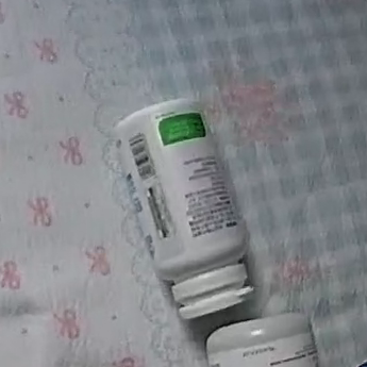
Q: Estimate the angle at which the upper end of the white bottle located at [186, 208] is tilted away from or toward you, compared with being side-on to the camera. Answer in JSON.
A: {"direction": "away", "degrees": 4}
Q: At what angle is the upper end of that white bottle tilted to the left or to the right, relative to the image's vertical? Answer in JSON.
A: {"direction": "left", "degrees": 16}
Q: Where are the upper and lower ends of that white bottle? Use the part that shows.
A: [156, 103] and [215, 312]
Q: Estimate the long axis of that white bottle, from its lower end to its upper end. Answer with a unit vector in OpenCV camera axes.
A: (-0.28, -0.96, 0.10)
